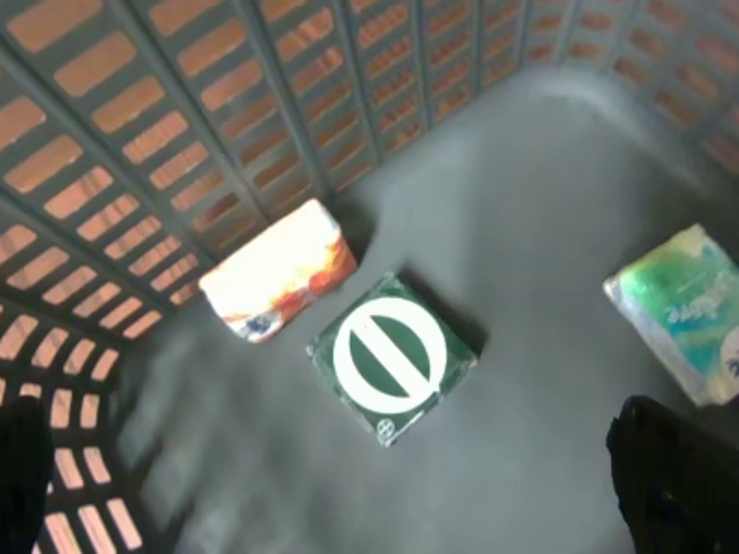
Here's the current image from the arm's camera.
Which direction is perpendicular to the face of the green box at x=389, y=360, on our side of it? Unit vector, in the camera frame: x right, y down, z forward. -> x=-0.10, y=-0.27, z=-0.96
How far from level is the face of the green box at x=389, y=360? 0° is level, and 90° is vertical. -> 1 deg
